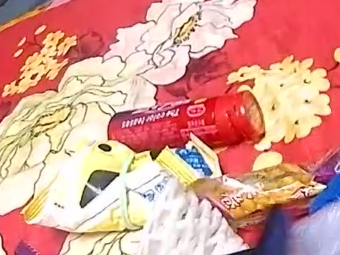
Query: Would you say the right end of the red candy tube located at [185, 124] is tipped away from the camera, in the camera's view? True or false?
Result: False.
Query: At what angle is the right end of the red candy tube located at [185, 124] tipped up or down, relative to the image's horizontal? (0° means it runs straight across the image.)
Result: Up by 7°.
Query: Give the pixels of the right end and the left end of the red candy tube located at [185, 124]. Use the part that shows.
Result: [263, 115] and [108, 134]
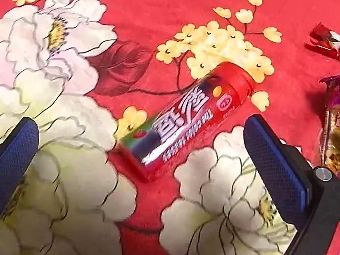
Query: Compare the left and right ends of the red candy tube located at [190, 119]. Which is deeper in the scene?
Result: The right end.
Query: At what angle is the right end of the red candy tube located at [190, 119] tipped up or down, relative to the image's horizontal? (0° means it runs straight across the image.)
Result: Up by 40°.
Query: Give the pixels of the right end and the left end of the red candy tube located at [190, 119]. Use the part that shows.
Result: [245, 71] and [132, 164]
